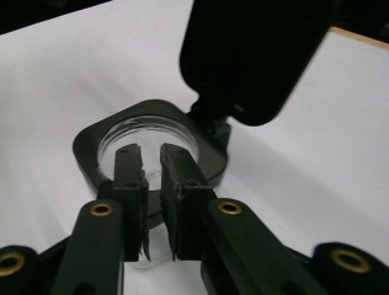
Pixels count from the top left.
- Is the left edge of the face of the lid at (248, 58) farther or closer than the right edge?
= Farther.
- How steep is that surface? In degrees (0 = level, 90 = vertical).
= 77°.
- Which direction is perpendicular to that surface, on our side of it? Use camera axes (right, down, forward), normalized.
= [-0.68, 0.30, -0.67]
